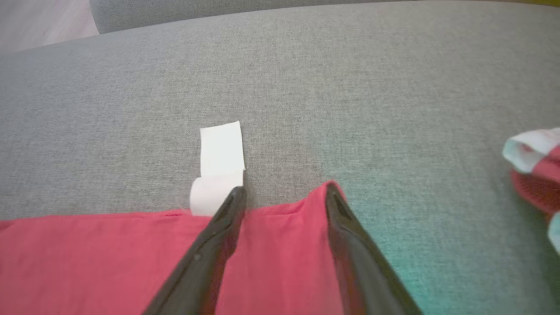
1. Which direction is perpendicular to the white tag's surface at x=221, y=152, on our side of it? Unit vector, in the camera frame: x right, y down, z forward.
(-0.09, -0.47, -0.88)
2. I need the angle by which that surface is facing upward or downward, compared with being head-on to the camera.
31° up.
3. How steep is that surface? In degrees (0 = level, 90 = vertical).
2°.
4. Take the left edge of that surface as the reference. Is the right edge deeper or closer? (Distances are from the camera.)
Closer.
